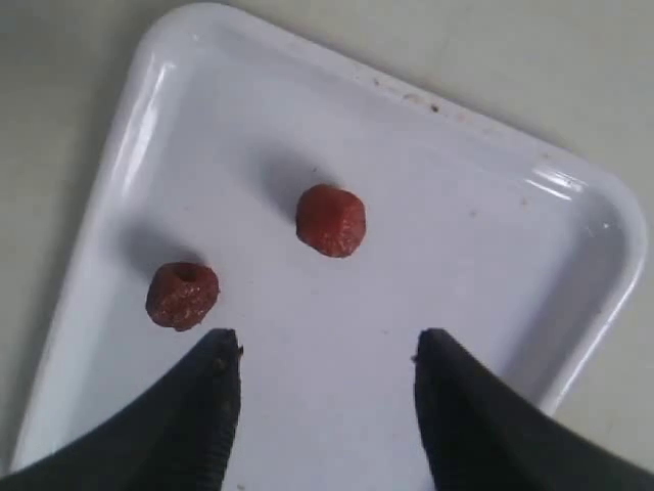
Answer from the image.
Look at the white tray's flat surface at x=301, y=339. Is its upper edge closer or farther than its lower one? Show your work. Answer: Normal (right, down, forward): (-0.19, 0.22, -0.96)
Result: Closer.
